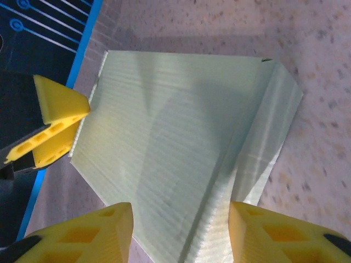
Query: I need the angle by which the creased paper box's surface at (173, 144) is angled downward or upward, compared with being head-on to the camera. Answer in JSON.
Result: {"direction": "up", "degrees": 13}
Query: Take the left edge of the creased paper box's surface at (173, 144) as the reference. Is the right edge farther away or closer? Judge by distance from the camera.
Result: closer
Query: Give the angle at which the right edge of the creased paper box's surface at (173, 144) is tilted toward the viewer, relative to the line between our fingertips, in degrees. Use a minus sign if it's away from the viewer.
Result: 40
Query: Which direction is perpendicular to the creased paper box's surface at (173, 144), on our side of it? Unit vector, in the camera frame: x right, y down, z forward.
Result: x=-0.65, y=-0.22, z=-0.73
